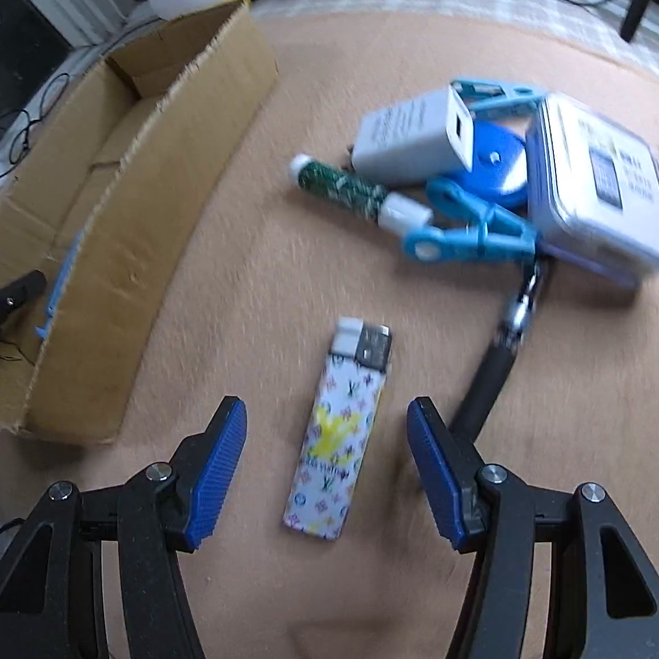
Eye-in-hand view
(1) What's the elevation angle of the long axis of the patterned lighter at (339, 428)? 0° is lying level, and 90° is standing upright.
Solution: 3 degrees
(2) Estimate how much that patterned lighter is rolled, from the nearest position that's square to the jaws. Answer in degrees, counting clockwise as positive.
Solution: 14
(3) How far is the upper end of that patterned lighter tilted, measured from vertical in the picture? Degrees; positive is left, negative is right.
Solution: -14
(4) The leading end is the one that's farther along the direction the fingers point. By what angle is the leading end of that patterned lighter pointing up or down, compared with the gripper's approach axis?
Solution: up by 64 degrees
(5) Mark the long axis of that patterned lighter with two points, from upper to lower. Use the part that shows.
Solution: (363, 320) and (311, 535)
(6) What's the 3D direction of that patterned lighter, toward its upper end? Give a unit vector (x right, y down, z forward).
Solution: [0.22, -0.96, 0.14]
